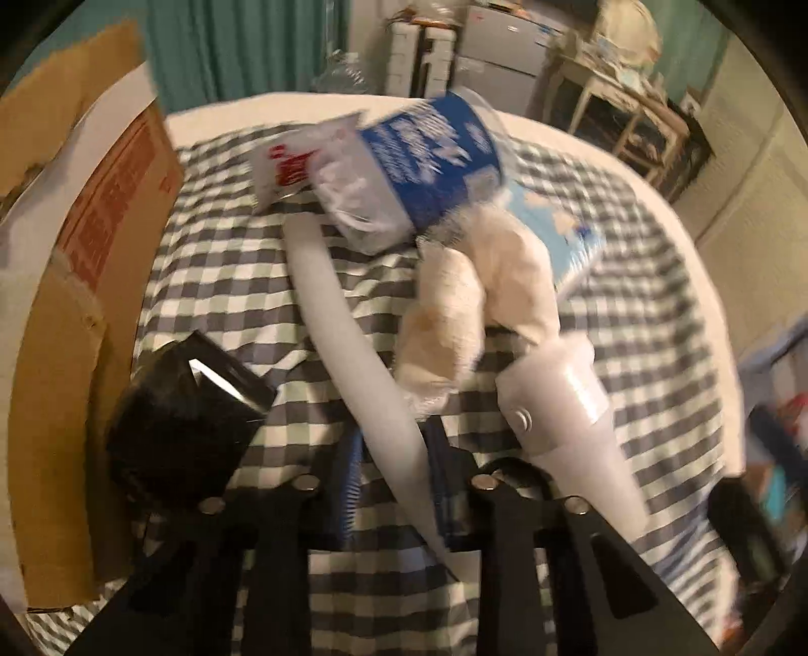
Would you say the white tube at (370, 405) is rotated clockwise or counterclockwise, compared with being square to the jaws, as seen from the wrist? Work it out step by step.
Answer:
Ends: upper (289, 216); lower (463, 585)
Axis, lower to upper (right, down, forward): x=-0.44, y=-0.81, z=0.38
Fingers: x=-0.05, y=-0.21, z=0.98
Result: counterclockwise
